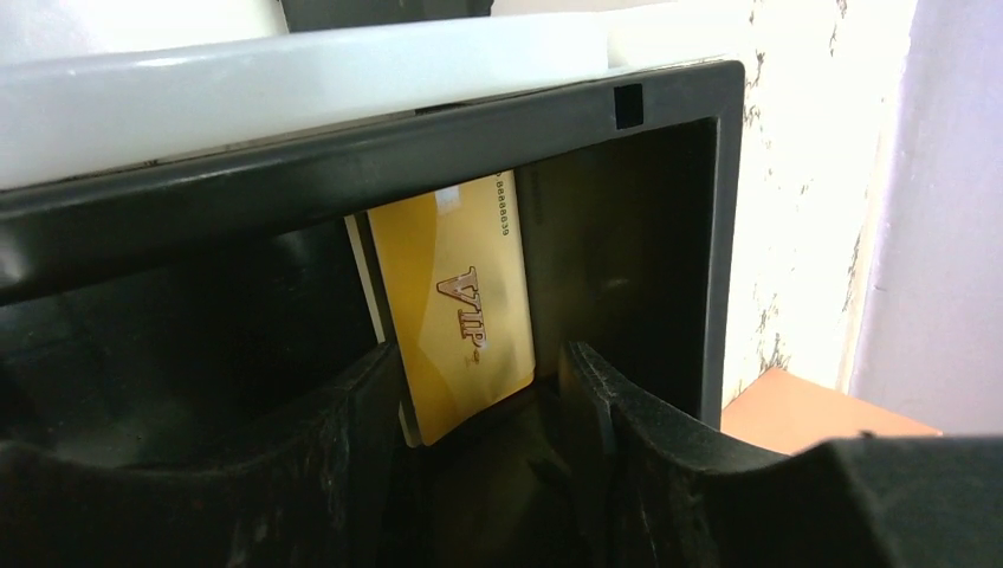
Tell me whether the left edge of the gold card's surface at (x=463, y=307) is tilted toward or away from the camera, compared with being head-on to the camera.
Toward
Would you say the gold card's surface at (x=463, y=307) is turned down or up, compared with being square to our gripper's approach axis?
Up
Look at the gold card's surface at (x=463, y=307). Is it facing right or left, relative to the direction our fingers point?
Right
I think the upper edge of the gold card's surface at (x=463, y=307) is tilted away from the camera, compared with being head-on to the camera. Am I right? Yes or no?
No
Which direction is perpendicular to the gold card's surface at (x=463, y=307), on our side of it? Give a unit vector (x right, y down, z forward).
[0.55, 0.26, -0.79]
